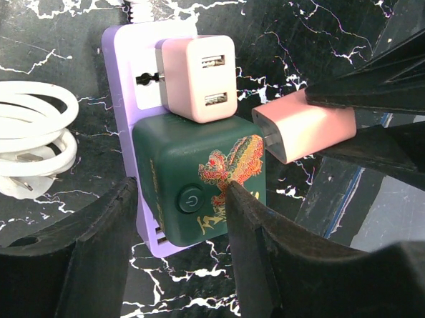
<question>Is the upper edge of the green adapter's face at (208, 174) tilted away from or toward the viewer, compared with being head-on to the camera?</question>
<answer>toward</answer>
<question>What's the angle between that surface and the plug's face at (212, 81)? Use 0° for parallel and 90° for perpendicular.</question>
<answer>3°</answer>
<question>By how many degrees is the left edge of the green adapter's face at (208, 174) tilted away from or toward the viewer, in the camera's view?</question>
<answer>toward by 26°</answer>
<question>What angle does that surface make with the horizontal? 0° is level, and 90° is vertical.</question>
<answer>6°</answer>
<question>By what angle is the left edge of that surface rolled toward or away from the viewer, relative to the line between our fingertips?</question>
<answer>toward by 20°</answer>
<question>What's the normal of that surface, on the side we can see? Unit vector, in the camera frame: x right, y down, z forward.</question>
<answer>(0.43, 0.30, -0.85)</answer>
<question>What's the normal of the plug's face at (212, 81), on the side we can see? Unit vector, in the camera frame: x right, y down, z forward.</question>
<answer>(0.48, 0.30, -0.82)</answer>
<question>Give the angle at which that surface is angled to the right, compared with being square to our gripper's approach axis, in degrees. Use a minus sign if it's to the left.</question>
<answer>27</answer>
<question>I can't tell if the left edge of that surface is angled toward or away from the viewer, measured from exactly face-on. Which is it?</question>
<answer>toward</answer>
